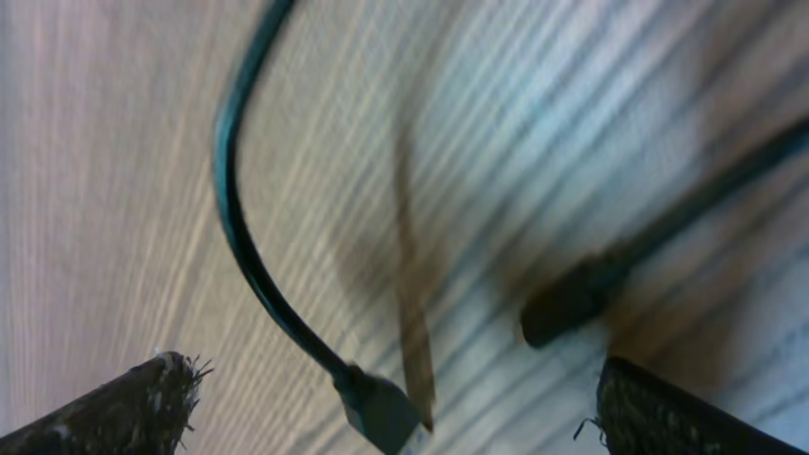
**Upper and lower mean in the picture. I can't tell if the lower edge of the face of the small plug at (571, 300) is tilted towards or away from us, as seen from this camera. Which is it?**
away

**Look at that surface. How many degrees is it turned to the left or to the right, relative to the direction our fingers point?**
left by 29 deg

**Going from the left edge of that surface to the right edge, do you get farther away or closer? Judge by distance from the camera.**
closer

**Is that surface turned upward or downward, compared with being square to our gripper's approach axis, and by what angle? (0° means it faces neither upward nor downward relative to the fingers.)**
up by 9 deg

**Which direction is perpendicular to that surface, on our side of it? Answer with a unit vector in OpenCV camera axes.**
x=-0.48, y=0.24, z=-0.84

